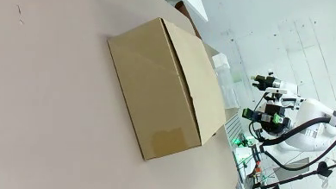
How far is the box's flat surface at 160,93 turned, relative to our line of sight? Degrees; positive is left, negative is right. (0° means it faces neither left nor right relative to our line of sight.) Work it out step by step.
Normal (right, down, forward): (-0.35, 0.05, -0.94)
Result: 22

